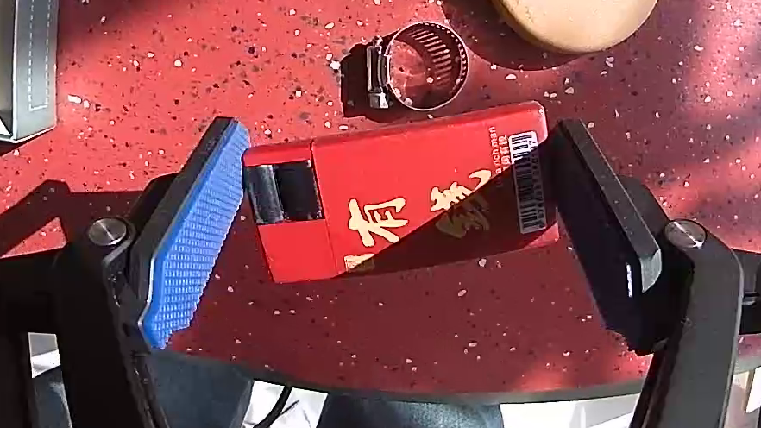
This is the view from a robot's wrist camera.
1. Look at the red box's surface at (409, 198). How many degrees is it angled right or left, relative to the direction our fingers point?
right by 1 degree
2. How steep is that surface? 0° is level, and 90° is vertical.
2 degrees
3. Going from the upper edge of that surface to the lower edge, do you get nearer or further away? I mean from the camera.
further away
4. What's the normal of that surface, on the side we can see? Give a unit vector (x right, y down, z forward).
x=-0.02, y=0.35, z=-0.94
